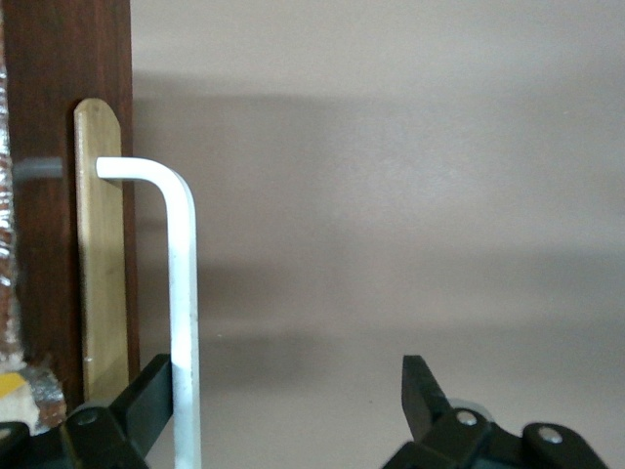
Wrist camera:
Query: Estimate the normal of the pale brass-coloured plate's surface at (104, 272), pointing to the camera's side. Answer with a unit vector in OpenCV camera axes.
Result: (1.00, 0.00, -0.10)
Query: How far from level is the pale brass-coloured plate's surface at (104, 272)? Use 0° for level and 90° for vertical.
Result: 84 degrees
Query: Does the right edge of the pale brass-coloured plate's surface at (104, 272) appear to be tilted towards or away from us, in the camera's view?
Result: Away from us
